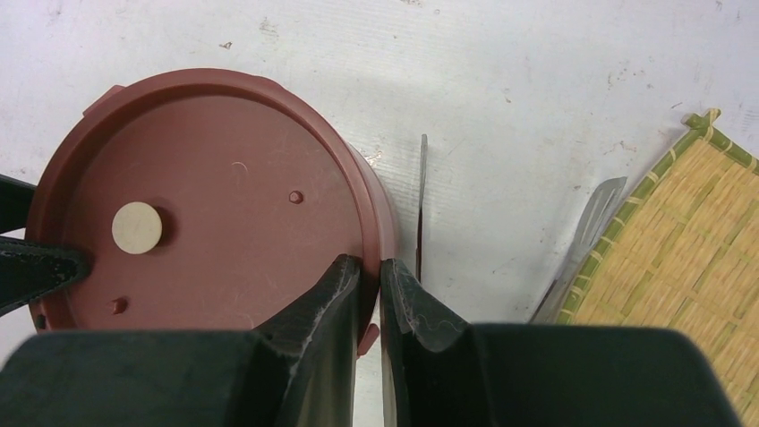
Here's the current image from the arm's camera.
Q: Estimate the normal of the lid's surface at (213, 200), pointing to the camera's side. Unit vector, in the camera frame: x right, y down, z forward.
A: x=-0.08, y=-0.03, z=-1.00
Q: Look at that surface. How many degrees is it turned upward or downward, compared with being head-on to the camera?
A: Upward by 4 degrees.
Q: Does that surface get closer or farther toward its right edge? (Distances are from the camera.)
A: Closer.
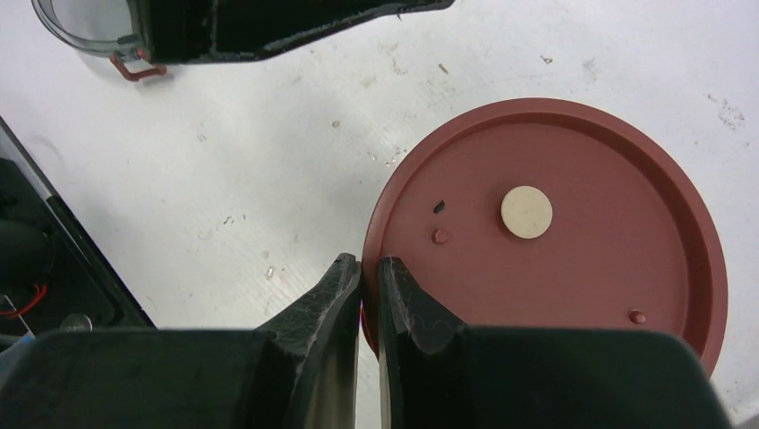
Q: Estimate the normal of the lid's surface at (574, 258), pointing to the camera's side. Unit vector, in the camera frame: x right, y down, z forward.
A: x=0.03, y=-0.09, z=-1.00
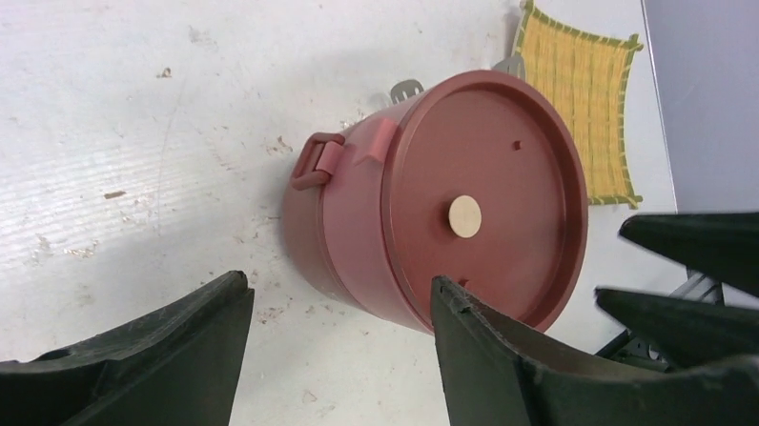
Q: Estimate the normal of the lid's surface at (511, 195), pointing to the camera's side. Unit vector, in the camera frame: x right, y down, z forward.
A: x=0.55, y=-0.02, z=-0.83
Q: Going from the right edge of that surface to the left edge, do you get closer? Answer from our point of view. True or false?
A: True.
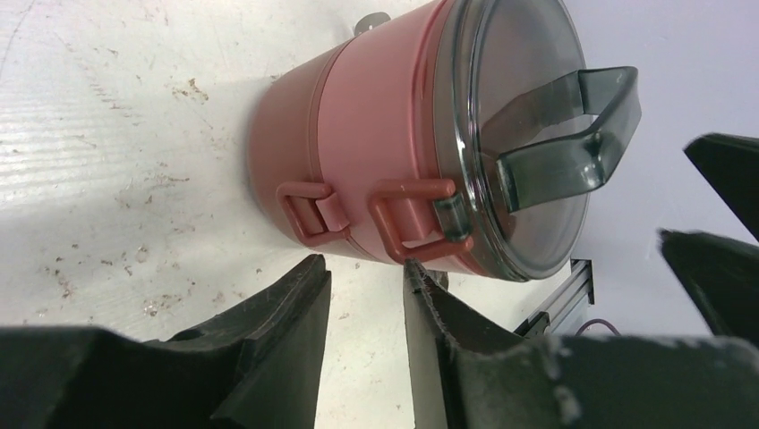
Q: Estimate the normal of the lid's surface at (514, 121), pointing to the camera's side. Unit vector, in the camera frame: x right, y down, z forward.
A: x=0.69, y=-0.01, z=-0.72
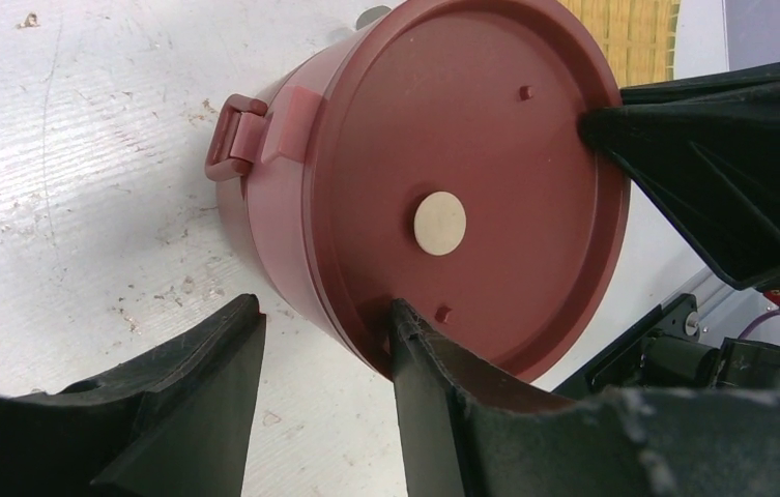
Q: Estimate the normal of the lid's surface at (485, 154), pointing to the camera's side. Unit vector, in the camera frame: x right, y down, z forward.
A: x=0.54, y=0.12, z=-0.84
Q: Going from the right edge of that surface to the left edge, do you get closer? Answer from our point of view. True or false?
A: True.
